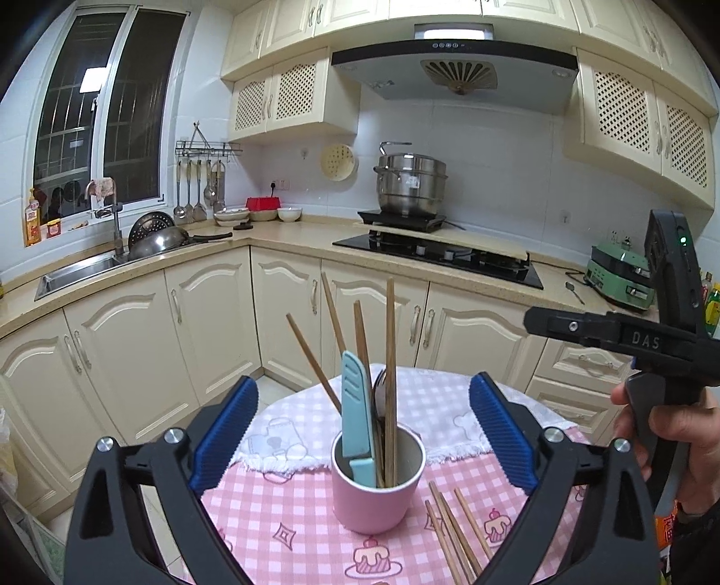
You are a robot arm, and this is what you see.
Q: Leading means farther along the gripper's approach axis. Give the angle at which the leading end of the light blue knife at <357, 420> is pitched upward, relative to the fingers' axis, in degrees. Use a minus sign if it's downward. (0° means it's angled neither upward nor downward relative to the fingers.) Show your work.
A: Ends: upper <351, 350>; lower <363, 488>
Axis, lower to upper (right, down, forward): [-0.08, -0.99, 0.10]
Fingers: [0.00, -0.23, 0.97]
Result: 71
